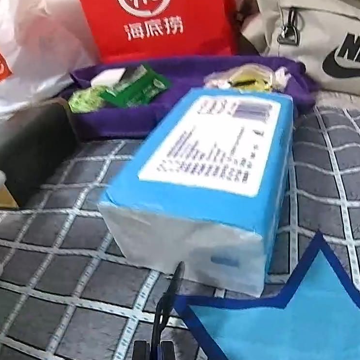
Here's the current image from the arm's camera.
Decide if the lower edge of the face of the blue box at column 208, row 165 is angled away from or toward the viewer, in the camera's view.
Toward the viewer
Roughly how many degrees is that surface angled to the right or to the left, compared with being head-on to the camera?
To the left by 8°
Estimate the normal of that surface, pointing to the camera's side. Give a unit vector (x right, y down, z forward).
x=-0.15, y=-0.77, z=-0.62
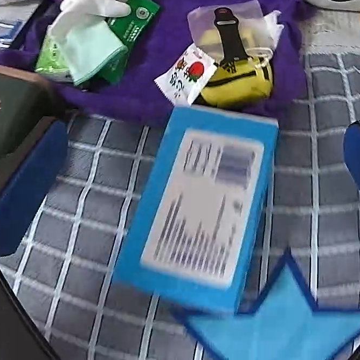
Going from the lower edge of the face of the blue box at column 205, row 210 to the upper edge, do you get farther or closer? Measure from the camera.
Farther
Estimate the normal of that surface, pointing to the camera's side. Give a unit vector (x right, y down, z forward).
x=-0.14, y=-0.30, z=-0.94
